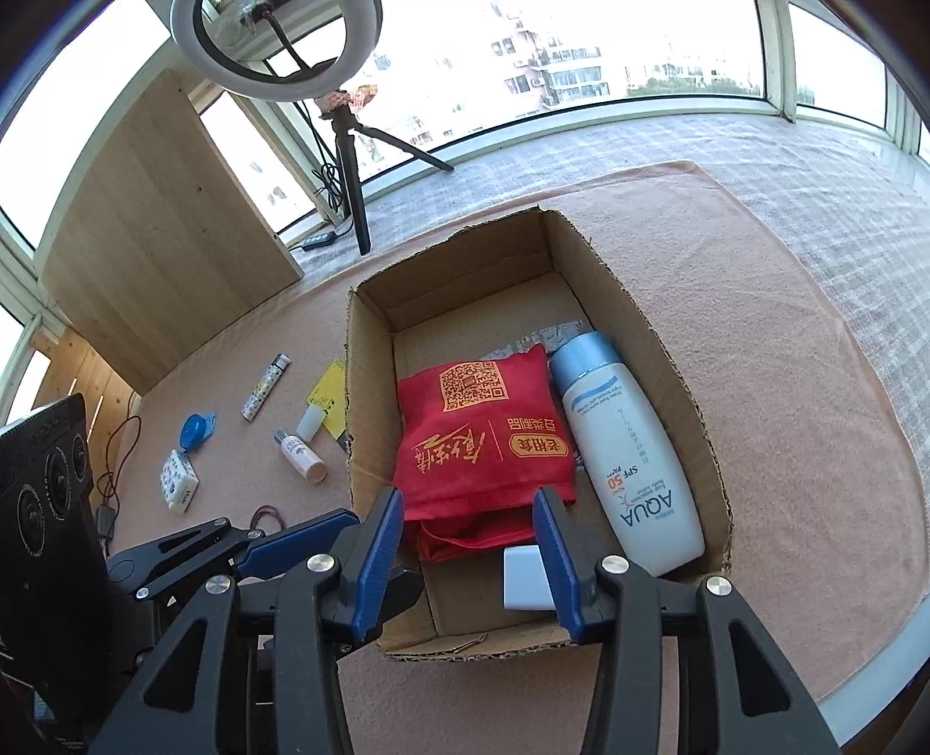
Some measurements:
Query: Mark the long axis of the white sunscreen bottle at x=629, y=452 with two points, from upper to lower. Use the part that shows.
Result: x=572, y=339 and x=674, y=570
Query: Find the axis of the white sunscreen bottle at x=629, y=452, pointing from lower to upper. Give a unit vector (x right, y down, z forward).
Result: [-0.21, -0.77, 0.61]
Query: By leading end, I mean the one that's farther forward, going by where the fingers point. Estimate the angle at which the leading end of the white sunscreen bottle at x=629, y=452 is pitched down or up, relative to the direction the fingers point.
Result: Up by 41°.
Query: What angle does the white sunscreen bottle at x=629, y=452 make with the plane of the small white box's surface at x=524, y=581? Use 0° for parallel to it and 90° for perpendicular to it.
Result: 3°.
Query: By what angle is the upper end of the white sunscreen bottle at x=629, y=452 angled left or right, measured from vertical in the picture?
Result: Left by 24°.
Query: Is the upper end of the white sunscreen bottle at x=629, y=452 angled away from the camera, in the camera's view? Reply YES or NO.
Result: YES
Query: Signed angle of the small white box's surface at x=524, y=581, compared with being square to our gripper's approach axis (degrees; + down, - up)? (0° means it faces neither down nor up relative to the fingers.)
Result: -40
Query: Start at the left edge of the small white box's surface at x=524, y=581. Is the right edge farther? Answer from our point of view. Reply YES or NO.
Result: NO
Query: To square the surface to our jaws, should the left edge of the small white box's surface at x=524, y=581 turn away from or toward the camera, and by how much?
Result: Turn it toward the camera by 23°.
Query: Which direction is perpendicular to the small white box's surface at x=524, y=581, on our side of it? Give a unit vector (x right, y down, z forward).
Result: [-0.40, -0.45, -0.80]
